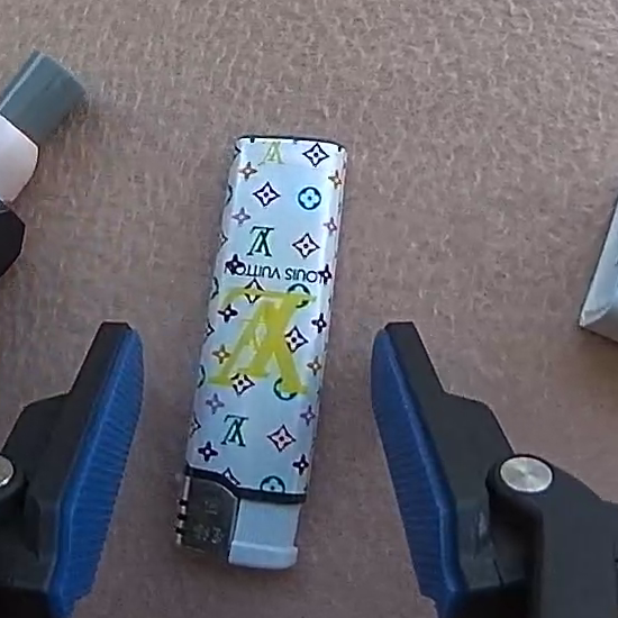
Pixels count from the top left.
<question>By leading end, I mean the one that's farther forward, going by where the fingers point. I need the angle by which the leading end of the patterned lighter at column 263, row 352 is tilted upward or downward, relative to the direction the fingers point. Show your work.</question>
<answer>Ends: upper column 287, row 134; lower column 237, row 568
Axis, lower to upper (right, down, forward): x=0.10, y=-0.99, z=0.10
Fingers: x=-0.08, y=-0.45, z=0.89
Result: 58° upward</answer>
